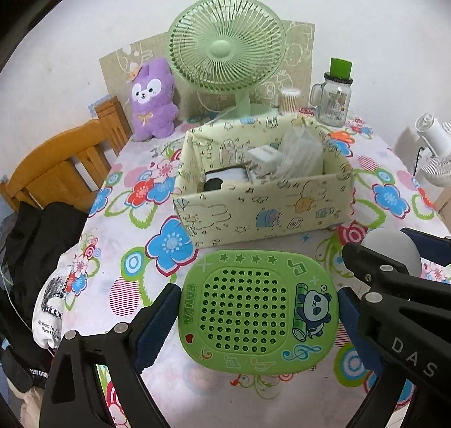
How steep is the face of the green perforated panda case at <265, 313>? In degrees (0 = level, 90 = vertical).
5 deg
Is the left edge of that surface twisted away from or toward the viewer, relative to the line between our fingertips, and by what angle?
away from the viewer by 2 deg
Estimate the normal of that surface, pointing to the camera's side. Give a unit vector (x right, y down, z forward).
x=-0.15, y=-0.55, z=-0.82
